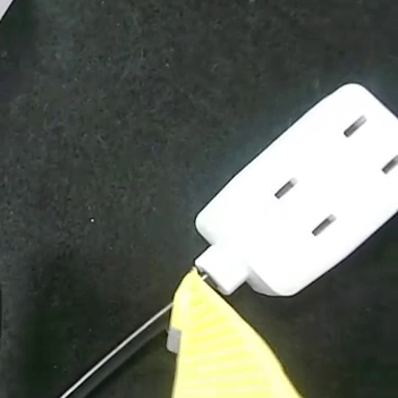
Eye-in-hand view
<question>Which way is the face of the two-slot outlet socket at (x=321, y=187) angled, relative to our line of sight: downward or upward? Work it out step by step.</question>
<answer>Normal (right, down, forward): (0.16, -0.12, -0.98)
Result: Up.</answer>
